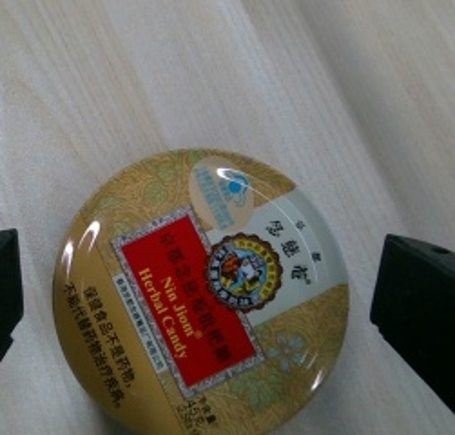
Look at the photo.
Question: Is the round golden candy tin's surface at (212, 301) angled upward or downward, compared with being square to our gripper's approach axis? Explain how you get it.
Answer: Normal (right, down, forward): x=0.16, y=-0.10, z=-0.98
Fingers: x=-0.17, y=-0.31, z=0.94
Result: Up.

